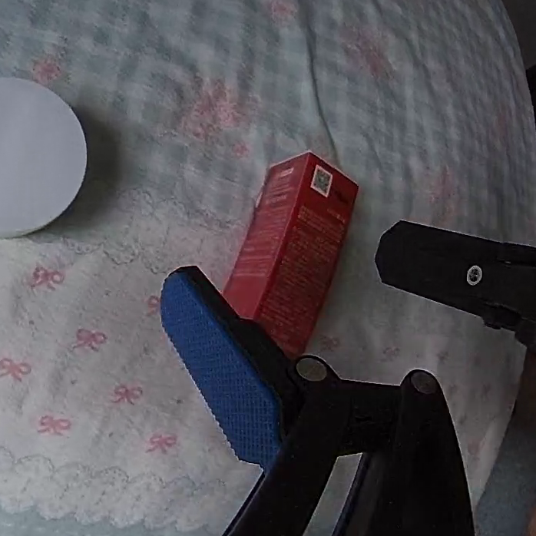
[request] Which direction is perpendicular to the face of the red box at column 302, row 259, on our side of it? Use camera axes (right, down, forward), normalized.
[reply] x=0.54, y=-0.02, z=-0.84
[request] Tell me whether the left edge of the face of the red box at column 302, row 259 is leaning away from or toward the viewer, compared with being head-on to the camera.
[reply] toward the viewer
